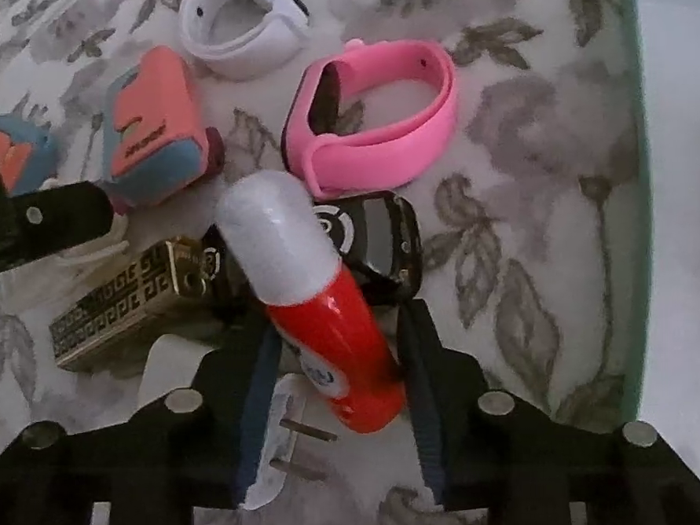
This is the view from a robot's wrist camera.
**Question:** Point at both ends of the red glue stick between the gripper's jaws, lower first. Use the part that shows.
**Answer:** <389, 423> and <242, 179>

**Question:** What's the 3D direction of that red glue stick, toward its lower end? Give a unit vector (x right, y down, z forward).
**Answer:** x=0.40, y=0.77, z=0.50

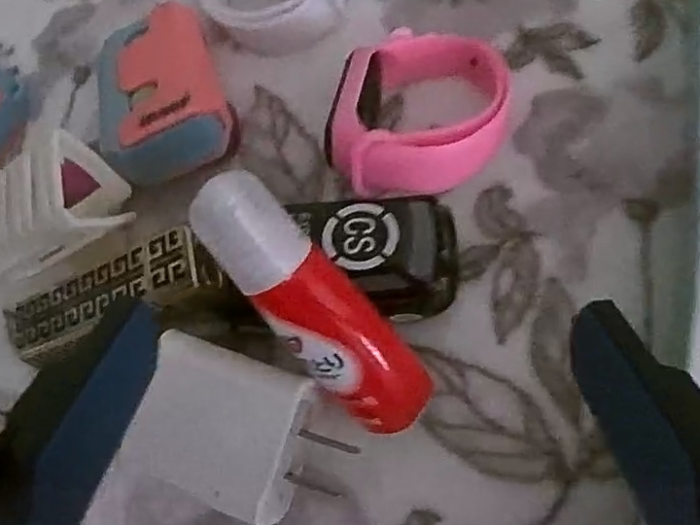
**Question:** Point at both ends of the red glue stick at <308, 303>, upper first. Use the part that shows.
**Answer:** <209, 179> and <412, 422>

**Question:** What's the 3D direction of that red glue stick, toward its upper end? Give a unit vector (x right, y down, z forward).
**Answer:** x=-0.59, y=-0.75, z=-0.29

